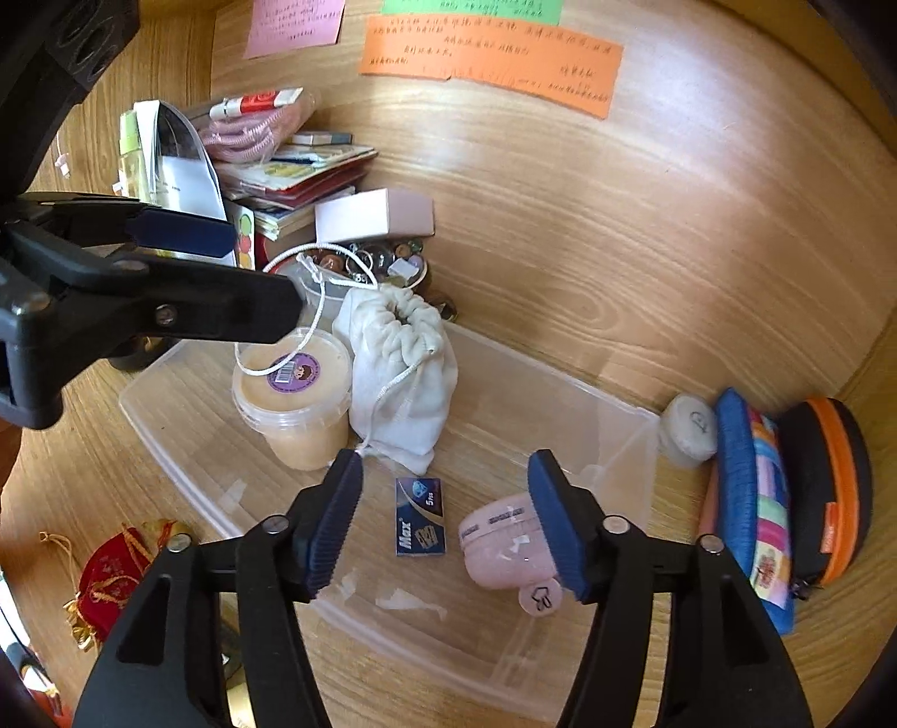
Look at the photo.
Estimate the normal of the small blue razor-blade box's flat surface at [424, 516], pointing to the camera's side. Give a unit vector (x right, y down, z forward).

x=0.12, y=-0.70, z=-0.70

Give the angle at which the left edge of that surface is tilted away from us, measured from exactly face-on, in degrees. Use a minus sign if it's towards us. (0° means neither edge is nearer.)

-4

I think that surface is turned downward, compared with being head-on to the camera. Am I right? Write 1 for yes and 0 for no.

0

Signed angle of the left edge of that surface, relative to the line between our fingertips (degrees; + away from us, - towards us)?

-6

